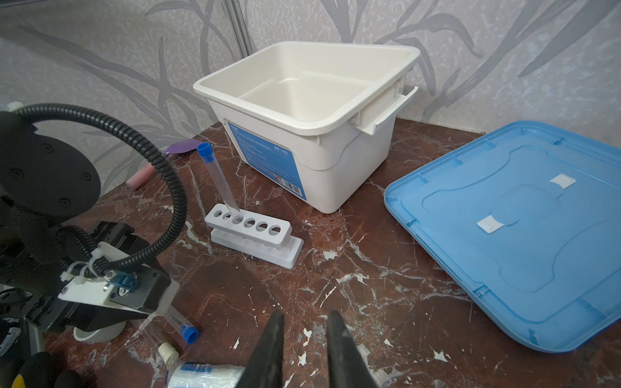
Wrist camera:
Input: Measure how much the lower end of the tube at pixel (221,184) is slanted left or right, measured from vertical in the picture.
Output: 26° right.
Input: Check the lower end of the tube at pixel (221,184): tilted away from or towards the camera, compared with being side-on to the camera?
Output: Away from the camera.
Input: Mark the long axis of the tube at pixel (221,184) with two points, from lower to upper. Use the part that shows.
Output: (239,222) and (201,143)
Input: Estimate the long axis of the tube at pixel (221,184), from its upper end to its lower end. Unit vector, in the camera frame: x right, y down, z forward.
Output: [0.11, 0.72, 0.68]
